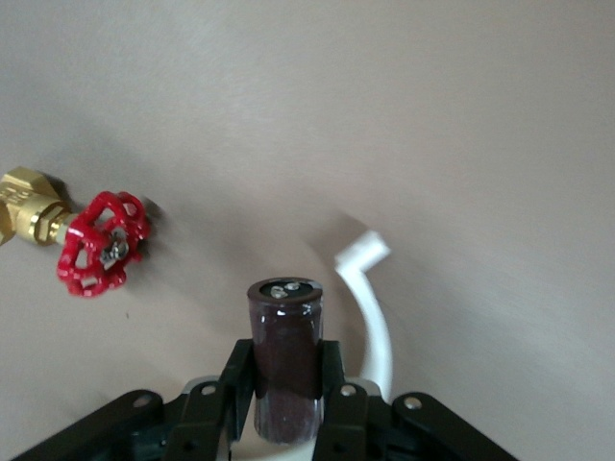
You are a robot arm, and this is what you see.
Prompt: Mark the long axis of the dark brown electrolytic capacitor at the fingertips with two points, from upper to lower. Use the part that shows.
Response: [282, 277] and [293, 444]

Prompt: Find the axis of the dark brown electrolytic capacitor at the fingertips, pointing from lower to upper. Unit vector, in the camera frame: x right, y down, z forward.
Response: (-0.05, -0.99, -0.14)

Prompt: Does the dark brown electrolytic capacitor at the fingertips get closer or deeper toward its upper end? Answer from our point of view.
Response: Closer.

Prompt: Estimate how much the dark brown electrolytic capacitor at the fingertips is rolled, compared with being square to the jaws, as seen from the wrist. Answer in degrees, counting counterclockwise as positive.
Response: 2

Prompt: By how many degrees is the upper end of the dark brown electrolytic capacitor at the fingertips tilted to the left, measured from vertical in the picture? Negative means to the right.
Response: 4

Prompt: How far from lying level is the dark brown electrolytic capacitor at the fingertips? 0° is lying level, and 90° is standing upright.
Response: 1°.

